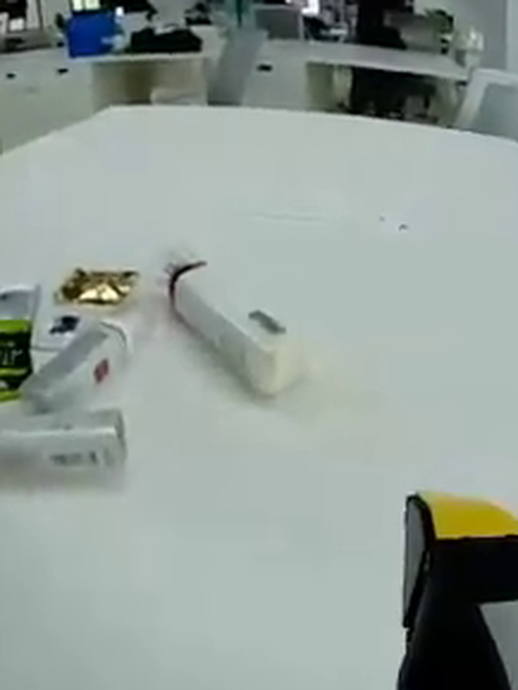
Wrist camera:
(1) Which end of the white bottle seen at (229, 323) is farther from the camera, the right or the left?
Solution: The left end
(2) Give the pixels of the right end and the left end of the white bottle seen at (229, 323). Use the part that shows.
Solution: (292, 385) and (166, 260)
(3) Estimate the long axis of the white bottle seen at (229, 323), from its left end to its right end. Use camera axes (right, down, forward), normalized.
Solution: x=0.57, y=0.56, z=-0.61
